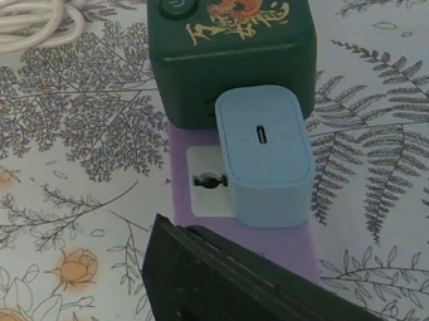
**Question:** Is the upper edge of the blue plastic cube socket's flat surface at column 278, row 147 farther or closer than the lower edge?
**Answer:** Farther.

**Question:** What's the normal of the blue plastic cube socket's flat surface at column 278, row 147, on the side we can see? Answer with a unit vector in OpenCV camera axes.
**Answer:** x=-0.07, y=-0.38, z=-0.92

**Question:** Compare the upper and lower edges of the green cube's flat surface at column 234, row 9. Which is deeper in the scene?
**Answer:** The upper edge.

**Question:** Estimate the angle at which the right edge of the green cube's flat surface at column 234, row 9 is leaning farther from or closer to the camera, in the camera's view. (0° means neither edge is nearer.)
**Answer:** 6° closer to the camera.

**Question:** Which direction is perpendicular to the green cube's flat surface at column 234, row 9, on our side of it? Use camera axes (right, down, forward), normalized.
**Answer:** x=-0.06, y=-0.43, z=-0.90

